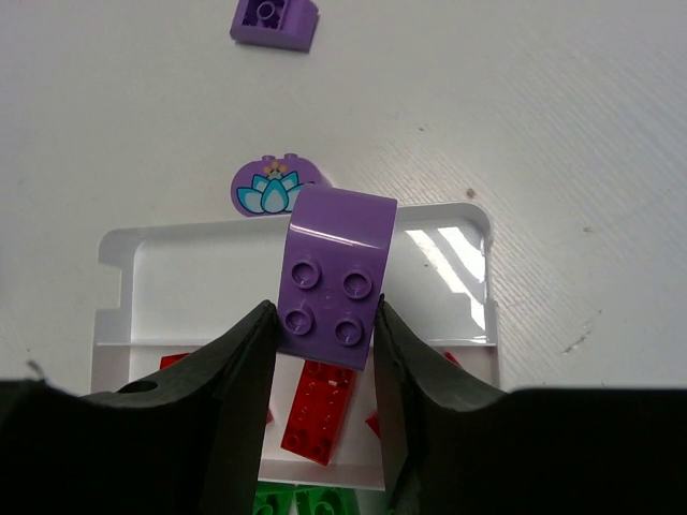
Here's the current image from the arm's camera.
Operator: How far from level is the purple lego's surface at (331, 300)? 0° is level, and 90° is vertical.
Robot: 21 degrees
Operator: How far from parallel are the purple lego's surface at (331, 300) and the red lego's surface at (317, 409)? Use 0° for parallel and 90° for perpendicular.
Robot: 24 degrees
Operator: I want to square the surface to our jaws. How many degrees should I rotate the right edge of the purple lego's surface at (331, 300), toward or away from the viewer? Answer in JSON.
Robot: {"turn": "away", "degrees": 6}
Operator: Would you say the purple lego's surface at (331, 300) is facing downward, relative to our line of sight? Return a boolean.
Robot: True
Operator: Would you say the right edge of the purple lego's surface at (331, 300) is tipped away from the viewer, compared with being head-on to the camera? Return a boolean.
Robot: False
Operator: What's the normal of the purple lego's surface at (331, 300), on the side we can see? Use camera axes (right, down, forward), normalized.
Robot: (-0.11, 0.23, -0.97)
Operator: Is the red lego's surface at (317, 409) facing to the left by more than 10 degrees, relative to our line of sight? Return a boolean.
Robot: True
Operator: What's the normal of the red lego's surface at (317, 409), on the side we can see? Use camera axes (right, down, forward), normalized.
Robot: (-0.25, -0.17, -0.95)
